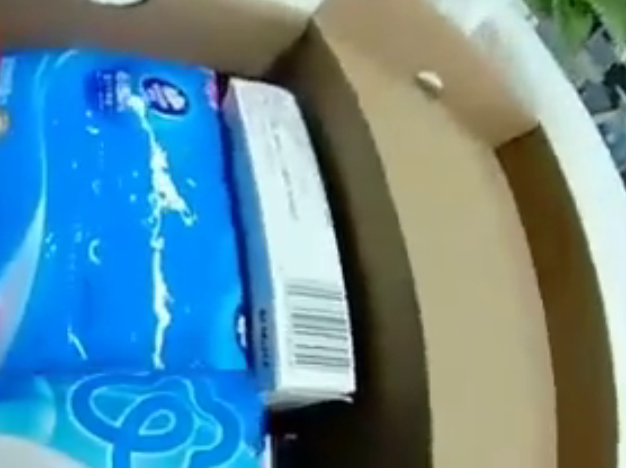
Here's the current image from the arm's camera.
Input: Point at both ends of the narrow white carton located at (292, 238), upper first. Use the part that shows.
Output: (255, 75) and (306, 405)
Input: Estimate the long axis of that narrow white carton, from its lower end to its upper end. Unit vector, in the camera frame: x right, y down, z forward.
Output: [-0.11, -0.89, 0.44]
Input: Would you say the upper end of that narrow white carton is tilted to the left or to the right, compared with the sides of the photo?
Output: to the left
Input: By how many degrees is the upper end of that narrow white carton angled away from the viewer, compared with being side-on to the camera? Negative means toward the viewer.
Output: 29
